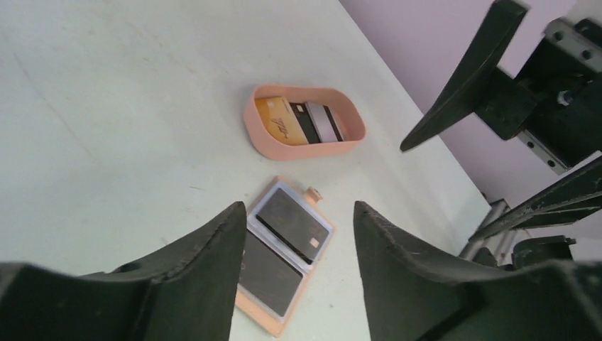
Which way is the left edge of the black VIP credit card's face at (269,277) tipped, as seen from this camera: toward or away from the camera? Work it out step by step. Normal (right, down, forward): (0.52, -0.49, -0.70)
Result: Toward the camera.
